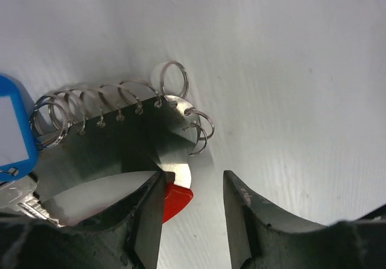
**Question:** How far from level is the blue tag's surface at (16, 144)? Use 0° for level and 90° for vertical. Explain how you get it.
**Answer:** Normal (right, down, forward): [0.27, 0.14, -0.95]
Up: [0.31, 0.32, -0.89]
Result: 11°

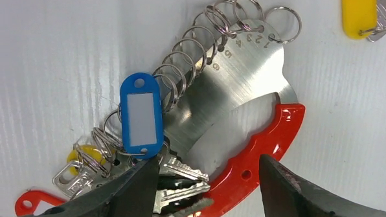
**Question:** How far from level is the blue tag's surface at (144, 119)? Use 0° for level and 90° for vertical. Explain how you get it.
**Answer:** Normal (right, down, forward): [0.16, -0.10, -0.98]
Up: [0.12, 0.17, -0.98]
Result: 16°

